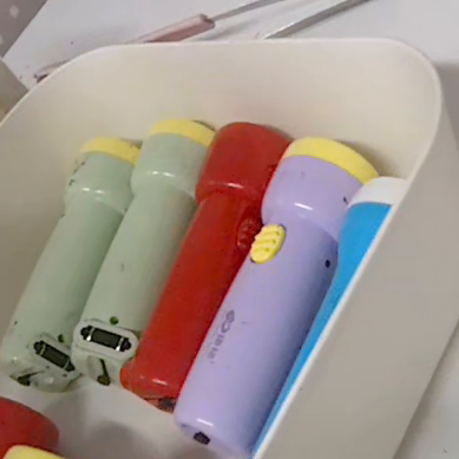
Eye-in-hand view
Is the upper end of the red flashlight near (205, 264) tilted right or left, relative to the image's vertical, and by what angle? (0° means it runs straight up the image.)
Right by 22°.
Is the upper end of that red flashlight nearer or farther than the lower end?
Farther.
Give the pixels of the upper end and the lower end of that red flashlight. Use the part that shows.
(261, 123) and (148, 404)
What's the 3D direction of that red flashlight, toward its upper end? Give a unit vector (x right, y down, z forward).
[0.36, -0.83, 0.42]
